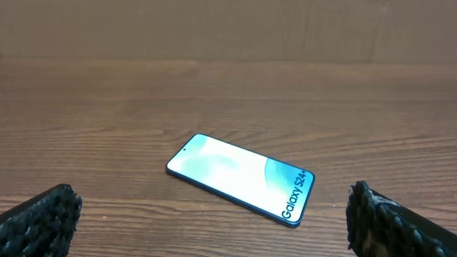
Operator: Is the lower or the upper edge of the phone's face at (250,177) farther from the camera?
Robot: Upper.
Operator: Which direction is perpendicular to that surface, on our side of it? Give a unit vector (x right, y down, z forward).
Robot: x=0.01, y=-0.79, z=-0.61
